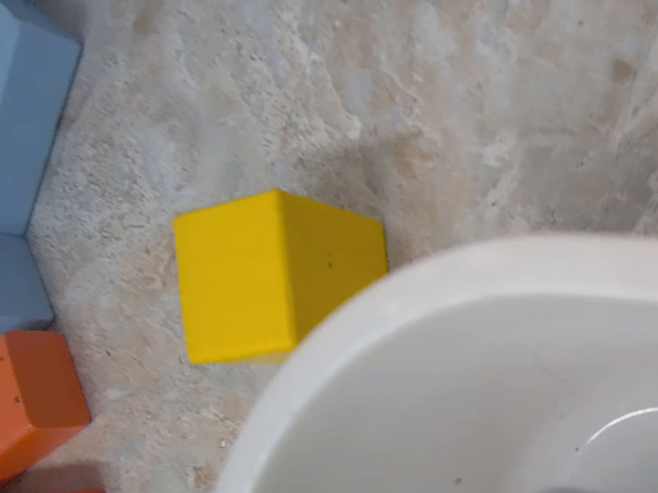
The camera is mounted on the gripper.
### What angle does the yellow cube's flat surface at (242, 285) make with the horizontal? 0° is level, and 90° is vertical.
3 degrees

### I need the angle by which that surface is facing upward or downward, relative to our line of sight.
5 degrees up

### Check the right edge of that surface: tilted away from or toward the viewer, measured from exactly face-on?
toward

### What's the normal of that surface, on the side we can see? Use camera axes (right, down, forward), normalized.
(-0.71, -0.12, -0.70)

